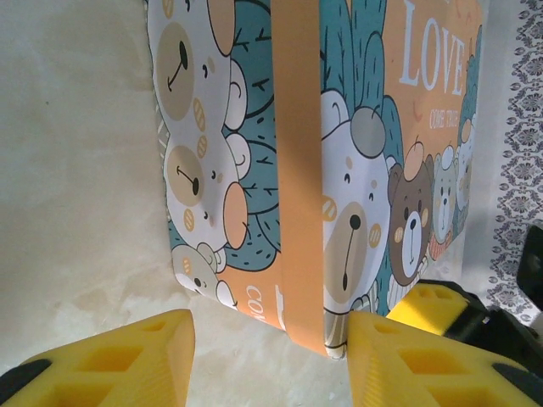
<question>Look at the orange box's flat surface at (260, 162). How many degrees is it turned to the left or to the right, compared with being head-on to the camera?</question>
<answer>43° left.</answer>
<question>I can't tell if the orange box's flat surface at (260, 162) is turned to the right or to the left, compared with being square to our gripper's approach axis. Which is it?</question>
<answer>Left.</answer>
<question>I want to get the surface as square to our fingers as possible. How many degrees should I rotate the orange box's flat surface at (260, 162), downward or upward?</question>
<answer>Turn it 11° down.</answer>
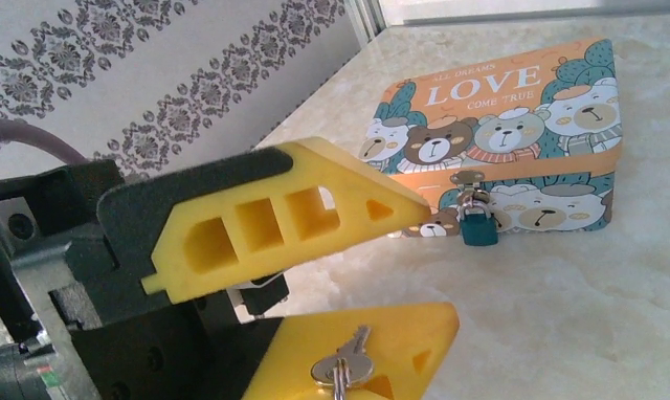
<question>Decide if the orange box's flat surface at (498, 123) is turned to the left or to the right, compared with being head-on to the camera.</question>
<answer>Left.</answer>
